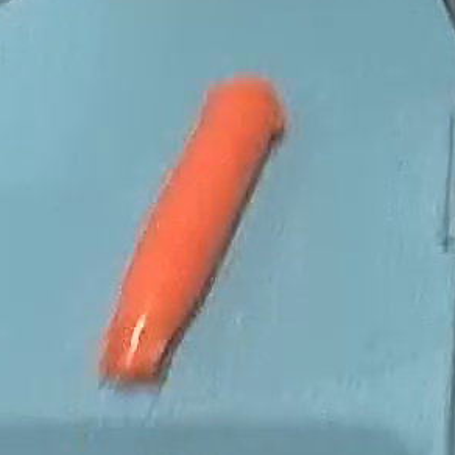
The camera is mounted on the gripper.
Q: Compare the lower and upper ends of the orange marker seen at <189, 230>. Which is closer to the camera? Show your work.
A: Ends: lower <126, 387>; upper <259, 77>
Axis, upper to lower (right, down, forward): [-0.29, 0.75, -0.60]
Result: Lower
